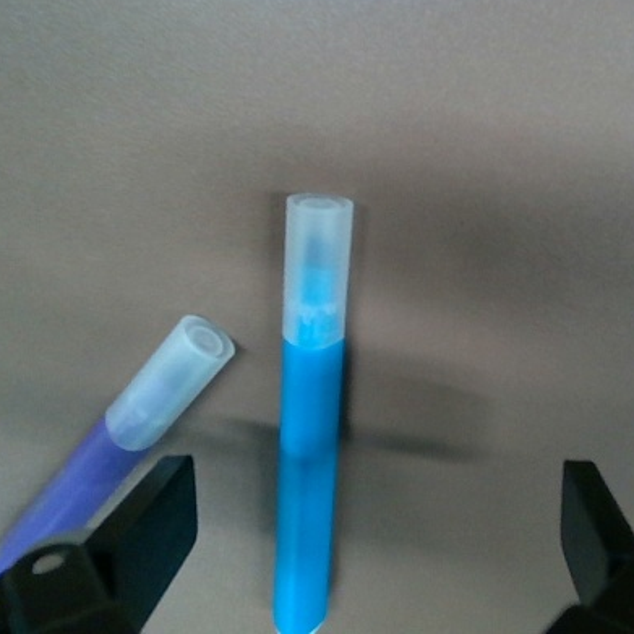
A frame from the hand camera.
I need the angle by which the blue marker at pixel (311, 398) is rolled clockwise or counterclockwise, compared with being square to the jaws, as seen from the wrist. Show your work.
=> Ends: lower (300, 633); upper (321, 196)
Axis, upper to lower (right, down, forward): [-0.04, 0.93, 0.37]
Fingers: [0.16, -0.22, 0.96]
Result: Clockwise by 6 degrees
